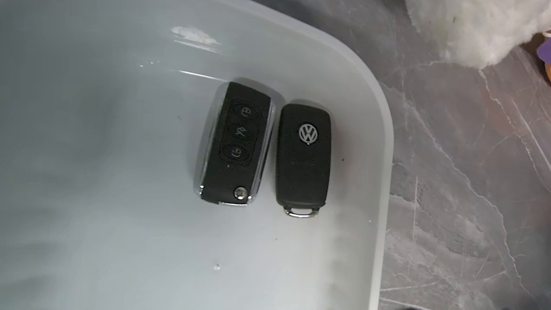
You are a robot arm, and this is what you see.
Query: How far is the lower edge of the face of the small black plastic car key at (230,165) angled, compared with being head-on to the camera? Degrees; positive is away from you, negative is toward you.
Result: -4
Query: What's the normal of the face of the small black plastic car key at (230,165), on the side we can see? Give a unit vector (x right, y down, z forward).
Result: x=0.13, y=-0.10, z=-0.99
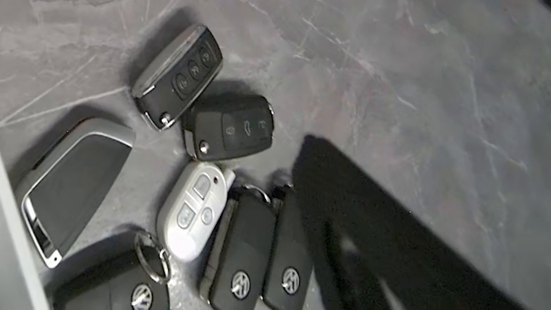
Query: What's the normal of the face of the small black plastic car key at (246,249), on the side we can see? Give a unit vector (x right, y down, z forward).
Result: x=0.67, y=0.06, z=-0.74
